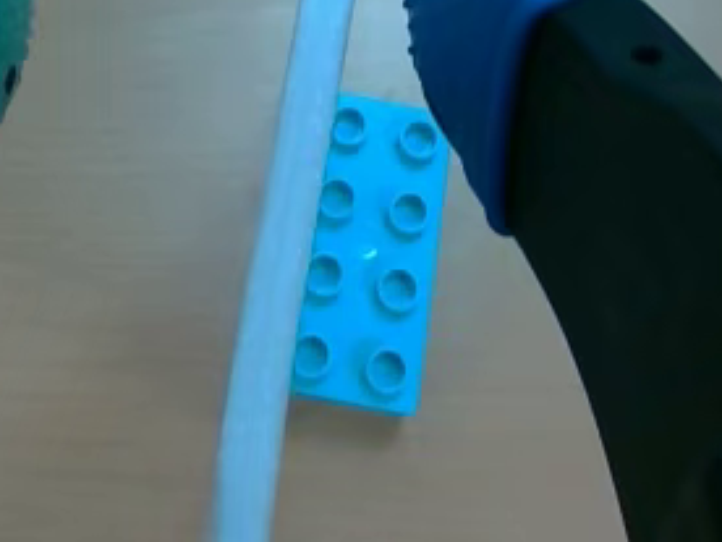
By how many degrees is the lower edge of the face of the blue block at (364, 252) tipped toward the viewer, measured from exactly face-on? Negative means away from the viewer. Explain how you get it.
Normal (right, down, forward): [0.08, -0.03, -1.00]
Result: 2

